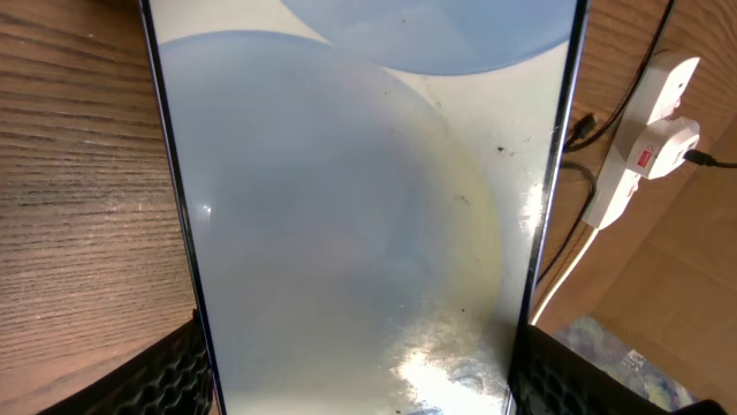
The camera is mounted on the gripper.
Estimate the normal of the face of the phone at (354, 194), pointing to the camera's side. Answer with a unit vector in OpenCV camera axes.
[0.01, 0.34, -0.94]
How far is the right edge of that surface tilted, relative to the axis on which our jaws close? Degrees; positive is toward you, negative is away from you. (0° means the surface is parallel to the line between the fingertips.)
-1
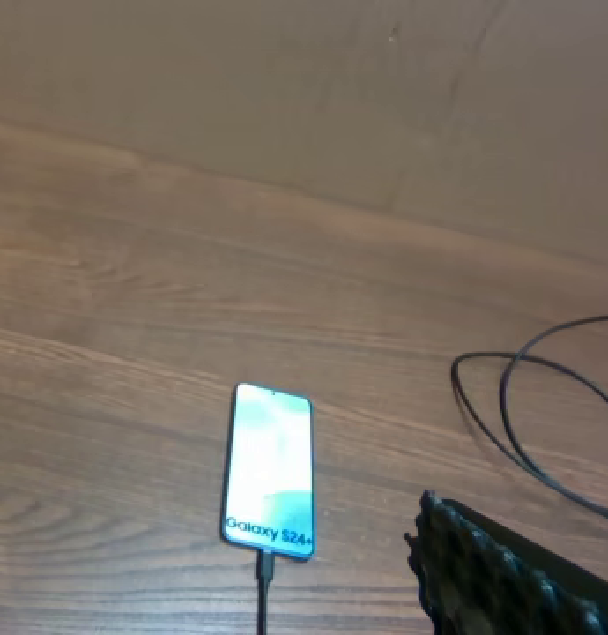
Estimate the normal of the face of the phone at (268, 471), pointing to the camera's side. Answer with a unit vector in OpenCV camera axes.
[0.33, -0.68, -0.65]
